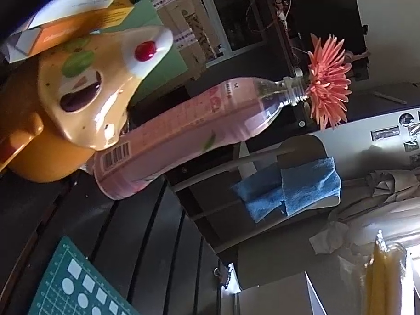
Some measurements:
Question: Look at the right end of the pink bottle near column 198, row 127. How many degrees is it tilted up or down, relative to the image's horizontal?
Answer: up by 27°

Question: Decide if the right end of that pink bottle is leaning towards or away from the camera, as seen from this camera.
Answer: towards

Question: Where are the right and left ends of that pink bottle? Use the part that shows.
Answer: column 304, row 83 and column 100, row 187

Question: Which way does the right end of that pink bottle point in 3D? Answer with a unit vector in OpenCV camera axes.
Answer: x=0.89, y=-0.41, z=-0.21

